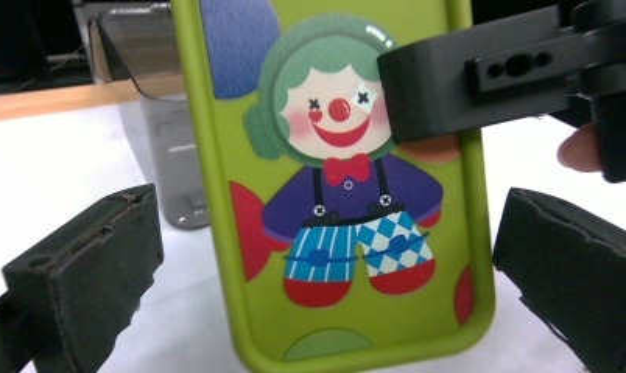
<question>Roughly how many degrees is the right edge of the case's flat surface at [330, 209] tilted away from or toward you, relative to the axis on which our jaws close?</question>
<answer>2° away</answer>
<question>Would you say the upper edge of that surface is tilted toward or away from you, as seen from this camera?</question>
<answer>toward</answer>
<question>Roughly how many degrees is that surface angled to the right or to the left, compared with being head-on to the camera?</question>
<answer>8° right</answer>
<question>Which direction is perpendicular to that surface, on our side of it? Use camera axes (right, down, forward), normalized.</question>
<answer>x=0.09, y=0.07, z=-0.99</answer>
